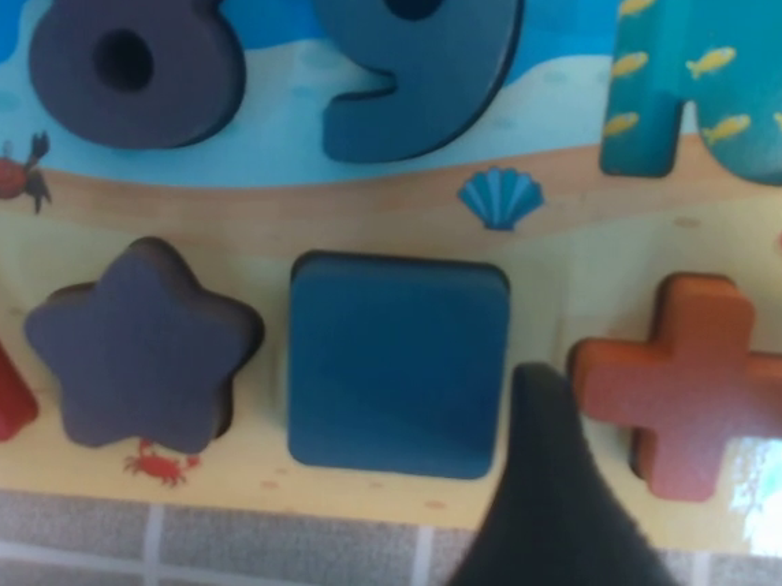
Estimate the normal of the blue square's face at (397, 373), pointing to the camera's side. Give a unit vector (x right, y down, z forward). (-0.06, 0.25, -0.97)
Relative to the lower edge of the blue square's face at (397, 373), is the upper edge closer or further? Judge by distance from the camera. Closer.
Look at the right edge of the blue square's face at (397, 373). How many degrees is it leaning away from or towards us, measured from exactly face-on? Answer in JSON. {"direction": "towards", "degrees": 3}
